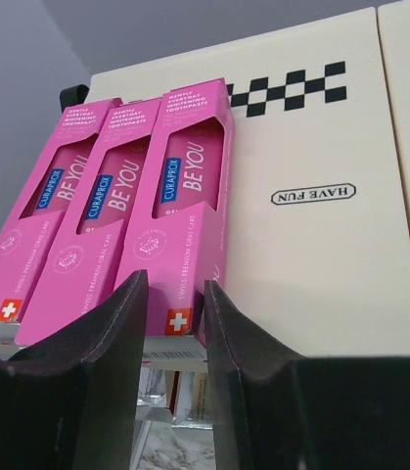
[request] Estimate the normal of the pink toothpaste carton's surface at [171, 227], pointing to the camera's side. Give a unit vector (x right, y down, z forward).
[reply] [-0.26, -0.59, -0.76]
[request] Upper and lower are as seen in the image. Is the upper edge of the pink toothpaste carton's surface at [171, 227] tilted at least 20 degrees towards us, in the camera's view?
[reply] no
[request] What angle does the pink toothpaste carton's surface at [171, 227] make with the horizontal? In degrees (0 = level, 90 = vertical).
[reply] 4 degrees
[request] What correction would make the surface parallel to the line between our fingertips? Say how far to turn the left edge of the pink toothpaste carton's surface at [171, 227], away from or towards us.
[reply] turn it 16 degrees towards us
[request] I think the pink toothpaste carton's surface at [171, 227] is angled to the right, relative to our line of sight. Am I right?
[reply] no
